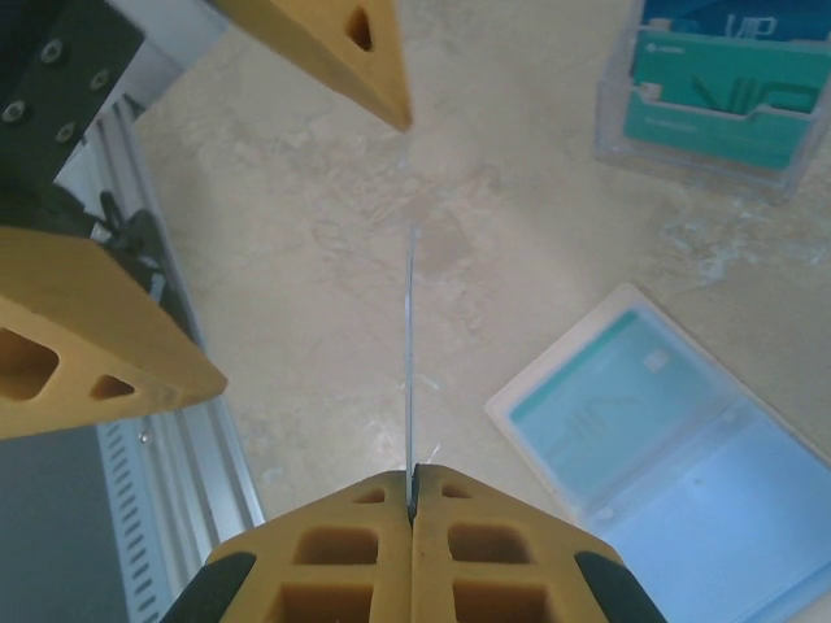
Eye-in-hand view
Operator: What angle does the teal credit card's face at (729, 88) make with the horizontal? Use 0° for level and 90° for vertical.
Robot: 53 degrees.
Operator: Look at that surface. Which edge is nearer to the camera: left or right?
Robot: Right.
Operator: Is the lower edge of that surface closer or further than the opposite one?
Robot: Further.
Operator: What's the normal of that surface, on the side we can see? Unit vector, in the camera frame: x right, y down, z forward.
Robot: (-0.67, 0.49, -0.56)
